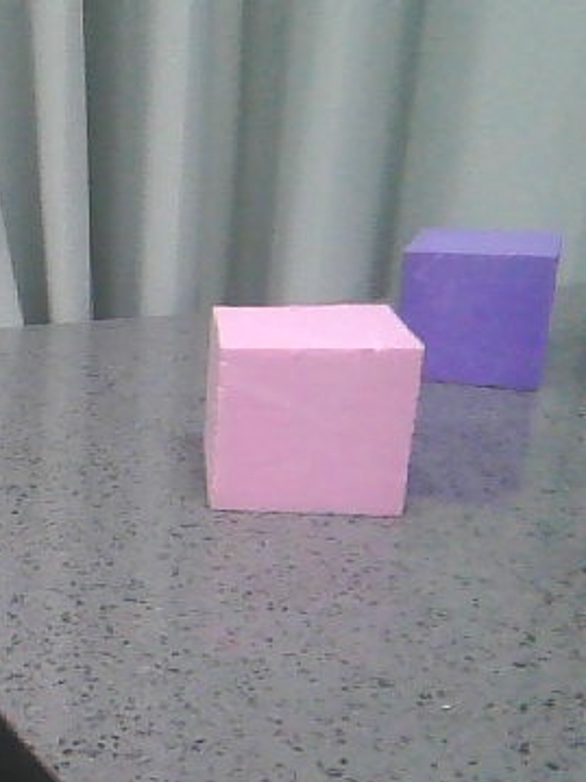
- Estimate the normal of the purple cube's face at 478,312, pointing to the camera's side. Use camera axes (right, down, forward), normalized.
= (-0.22, 0.29, -0.93)
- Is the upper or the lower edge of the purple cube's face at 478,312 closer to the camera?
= upper
